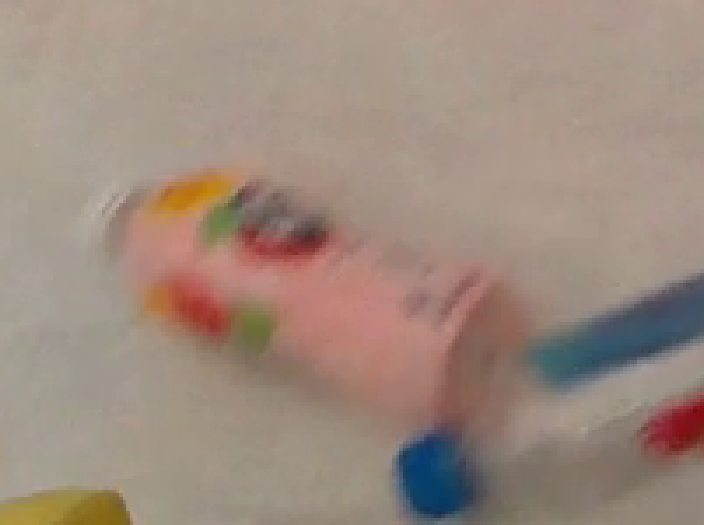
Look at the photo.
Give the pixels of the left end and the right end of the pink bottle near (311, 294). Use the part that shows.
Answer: (108, 201) and (506, 383)
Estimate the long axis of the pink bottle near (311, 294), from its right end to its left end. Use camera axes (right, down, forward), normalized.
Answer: [-0.75, -0.34, 0.57]
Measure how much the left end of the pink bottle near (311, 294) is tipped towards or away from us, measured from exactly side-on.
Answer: 37 deg away from us.
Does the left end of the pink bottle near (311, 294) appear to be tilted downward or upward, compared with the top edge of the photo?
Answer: Upward.
